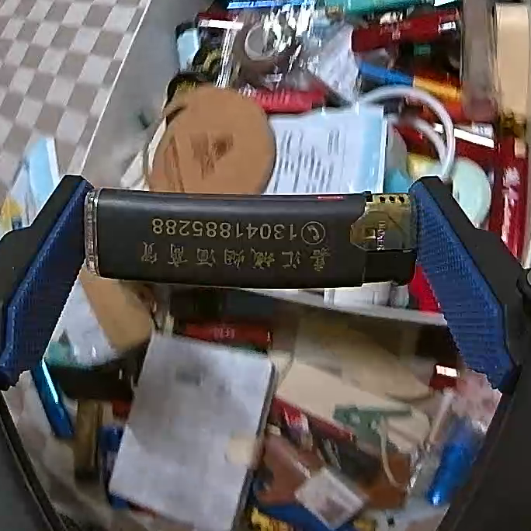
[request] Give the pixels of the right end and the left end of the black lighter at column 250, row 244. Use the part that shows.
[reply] column 418, row 236 and column 82, row 237
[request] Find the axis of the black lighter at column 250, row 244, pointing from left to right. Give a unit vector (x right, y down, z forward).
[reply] [1.00, -0.01, 0.04]
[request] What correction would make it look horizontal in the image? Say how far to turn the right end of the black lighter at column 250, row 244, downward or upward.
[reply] 0°
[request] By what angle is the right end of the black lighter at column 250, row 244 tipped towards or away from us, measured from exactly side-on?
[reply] 0°
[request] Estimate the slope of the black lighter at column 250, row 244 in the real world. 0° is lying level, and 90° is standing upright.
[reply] 21°
